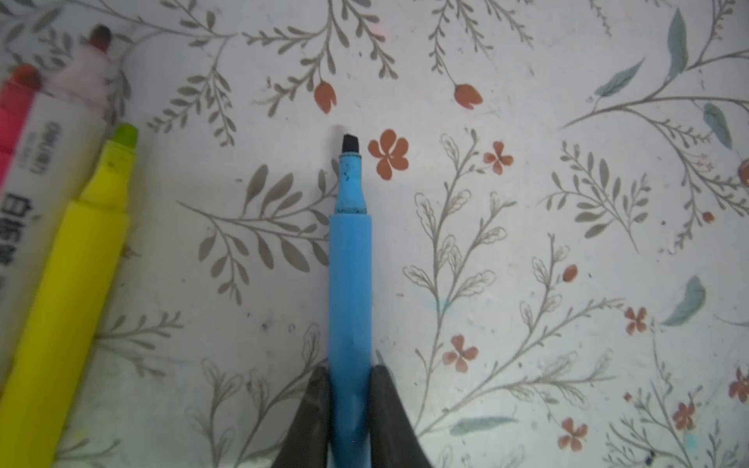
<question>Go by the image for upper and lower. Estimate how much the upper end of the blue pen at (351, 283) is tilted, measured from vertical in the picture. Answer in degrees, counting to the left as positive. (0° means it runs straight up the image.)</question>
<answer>0</answer>
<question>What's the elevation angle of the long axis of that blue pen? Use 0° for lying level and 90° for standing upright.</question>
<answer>3 degrees</answer>
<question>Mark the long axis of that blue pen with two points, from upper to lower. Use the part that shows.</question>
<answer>(351, 134) and (349, 467)</answer>
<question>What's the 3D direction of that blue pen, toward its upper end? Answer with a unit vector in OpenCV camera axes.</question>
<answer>x=0.00, y=-1.00, z=0.03</answer>
